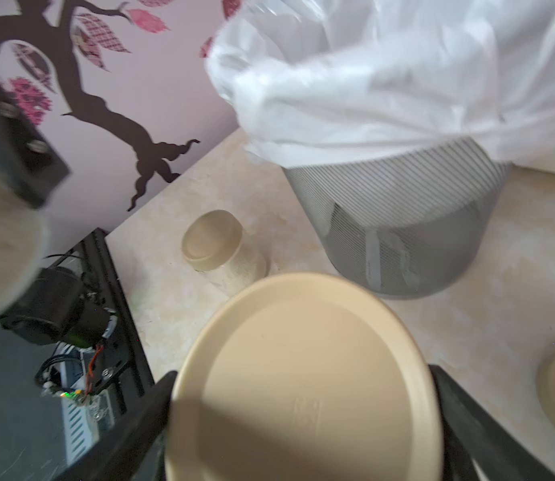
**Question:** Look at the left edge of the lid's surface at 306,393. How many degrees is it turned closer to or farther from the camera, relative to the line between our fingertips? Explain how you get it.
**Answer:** Normal (right, down, forward): (-0.20, -0.45, -0.87)
Line between the fingertips: (0.99, 0.01, -0.11)
Result: 6 deg farther.

